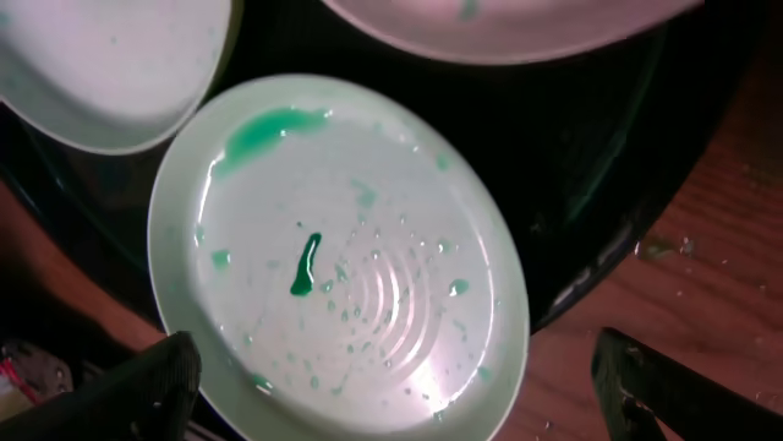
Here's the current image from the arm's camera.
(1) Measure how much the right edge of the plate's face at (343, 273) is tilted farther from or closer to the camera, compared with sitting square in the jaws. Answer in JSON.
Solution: {"direction": "closer", "degrees": 21}
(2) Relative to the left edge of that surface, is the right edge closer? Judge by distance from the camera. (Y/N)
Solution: Y
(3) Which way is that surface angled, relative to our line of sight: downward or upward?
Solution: Down
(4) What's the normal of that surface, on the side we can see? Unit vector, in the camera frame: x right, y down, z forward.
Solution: x=-0.36, y=0.24, z=-0.90
